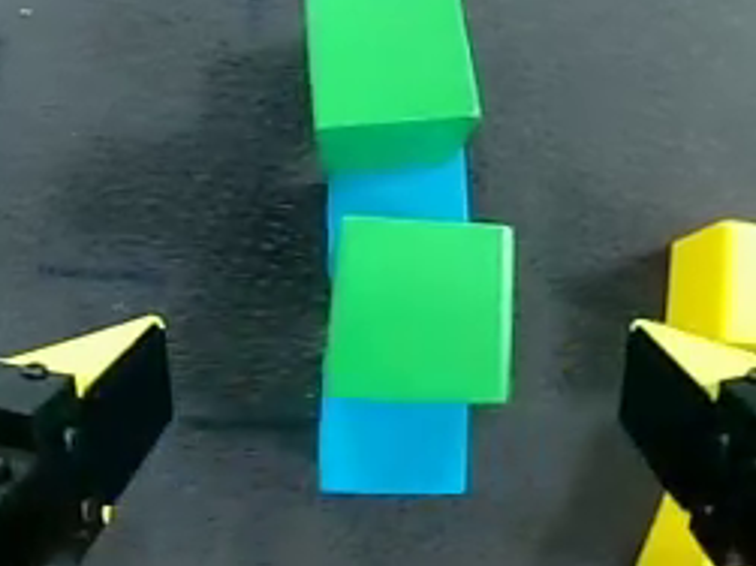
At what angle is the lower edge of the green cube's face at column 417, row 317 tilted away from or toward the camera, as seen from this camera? Toward by 6 deg.
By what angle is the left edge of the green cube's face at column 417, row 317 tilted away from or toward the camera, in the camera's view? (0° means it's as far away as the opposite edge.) Toward by 5 deg.
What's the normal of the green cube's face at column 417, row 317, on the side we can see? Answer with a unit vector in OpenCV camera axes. (0.03, -0.16, -0.99)
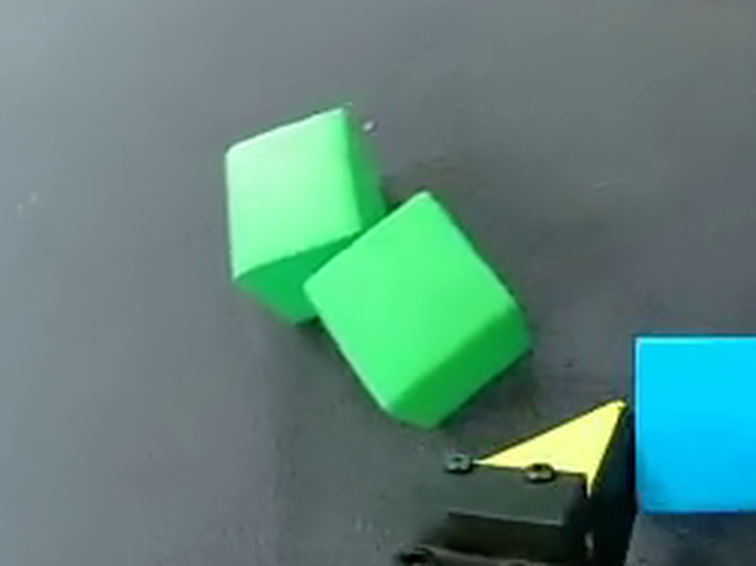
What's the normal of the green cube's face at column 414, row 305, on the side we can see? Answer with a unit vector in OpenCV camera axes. (-0.31, -0.31, -0.90)
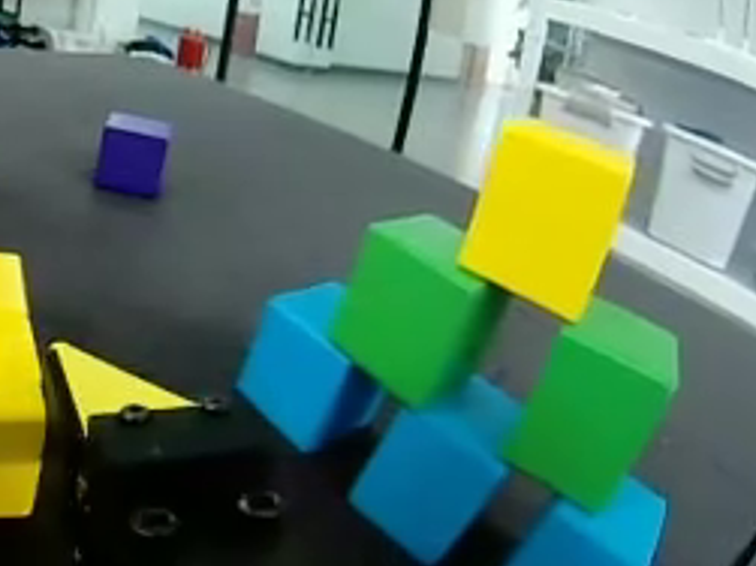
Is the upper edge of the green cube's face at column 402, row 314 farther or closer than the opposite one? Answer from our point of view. Closer.
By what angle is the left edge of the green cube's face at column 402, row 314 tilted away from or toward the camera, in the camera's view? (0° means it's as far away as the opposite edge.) Away by 31 deg.
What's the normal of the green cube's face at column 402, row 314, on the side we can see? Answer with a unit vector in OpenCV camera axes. (-0.54, 0.13, -0.83)
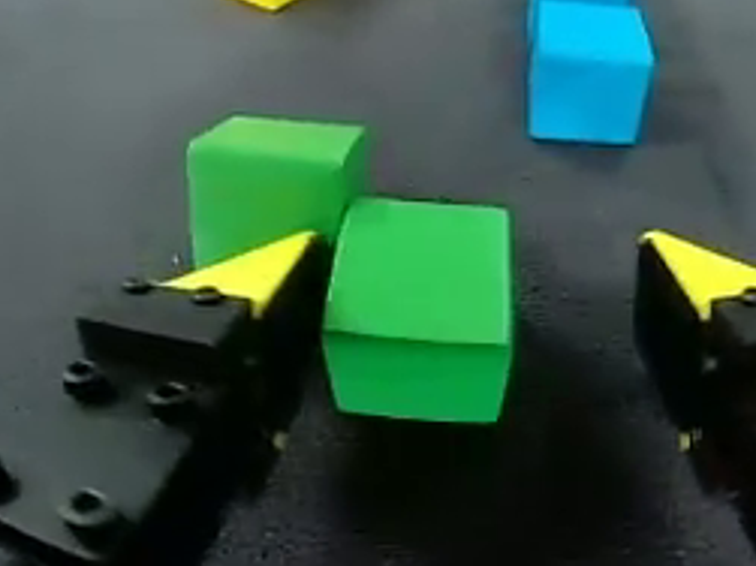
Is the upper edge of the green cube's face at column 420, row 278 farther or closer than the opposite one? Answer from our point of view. Farther.
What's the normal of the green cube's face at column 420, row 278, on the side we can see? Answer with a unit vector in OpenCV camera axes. (-0.02, -0.59, -0.81)
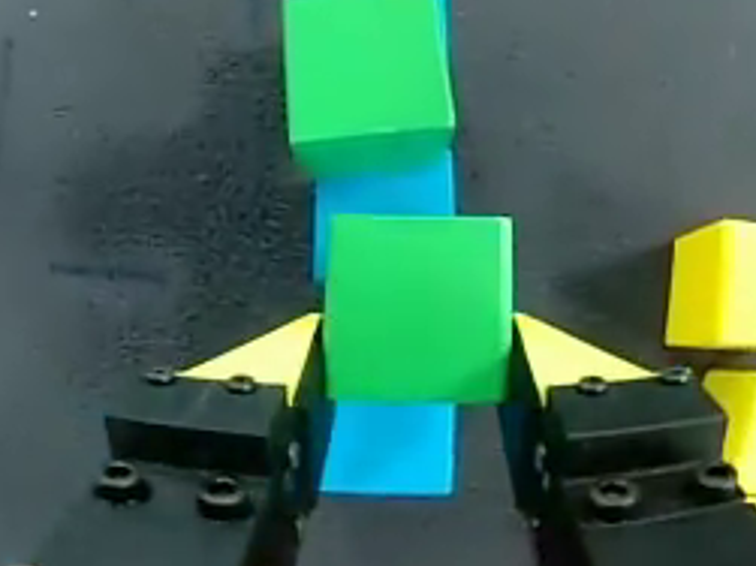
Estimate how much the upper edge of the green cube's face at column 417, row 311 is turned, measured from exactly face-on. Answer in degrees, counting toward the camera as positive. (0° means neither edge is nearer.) 4
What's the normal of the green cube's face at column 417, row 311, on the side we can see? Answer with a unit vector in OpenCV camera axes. (-0.05, 0.02, -1.00)
